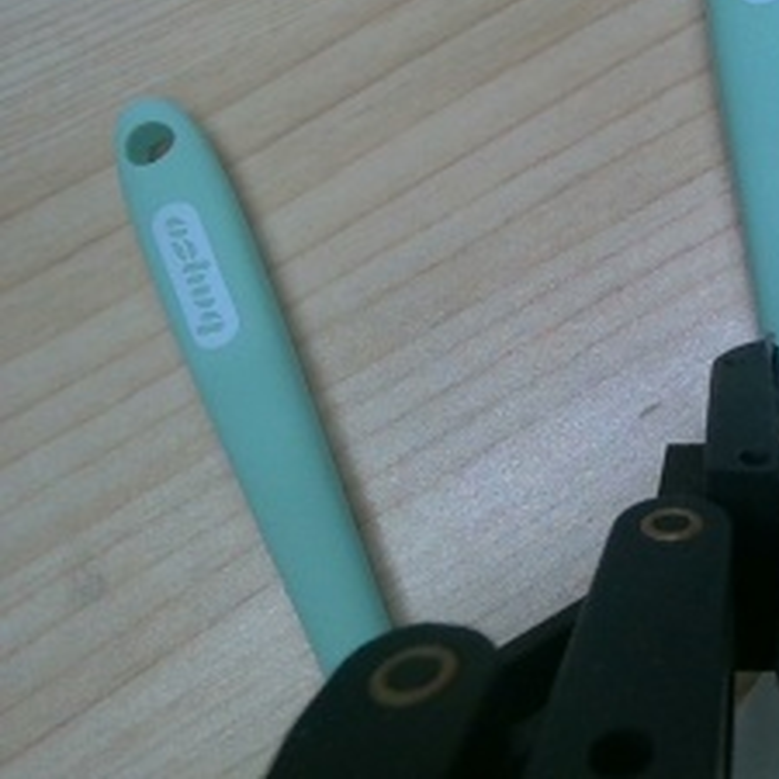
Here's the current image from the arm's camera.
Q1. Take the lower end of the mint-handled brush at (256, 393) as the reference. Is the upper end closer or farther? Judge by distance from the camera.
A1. Farther.

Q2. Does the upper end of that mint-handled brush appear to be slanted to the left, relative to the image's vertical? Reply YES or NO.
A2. YES

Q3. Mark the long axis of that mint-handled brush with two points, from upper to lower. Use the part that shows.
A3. (147, 99) and (356, 657)

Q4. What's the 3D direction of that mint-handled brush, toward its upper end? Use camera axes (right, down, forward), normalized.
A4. x=-0.34, y=-0.90, z=0.28

